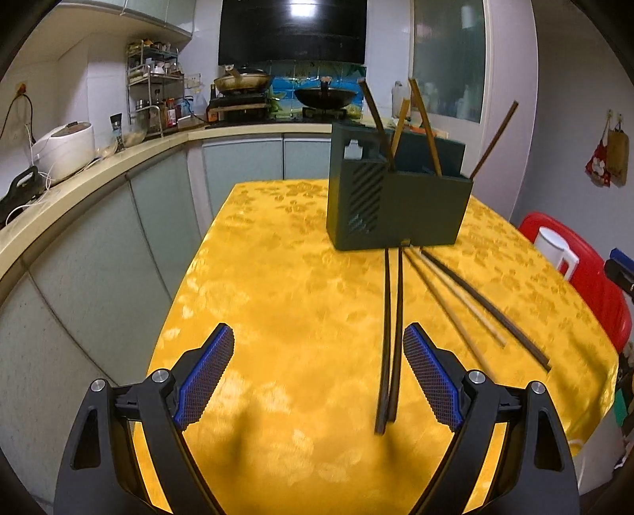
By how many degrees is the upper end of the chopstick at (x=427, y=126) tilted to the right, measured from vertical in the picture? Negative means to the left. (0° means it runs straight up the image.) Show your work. Ends: upper (x=410, y=77); lower (x=439, y=176)
Result: -16
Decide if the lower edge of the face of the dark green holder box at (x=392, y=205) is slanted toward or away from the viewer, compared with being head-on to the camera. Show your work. Normal (right, down, forward): (0.15, 0.59, -0.79)
Result: away
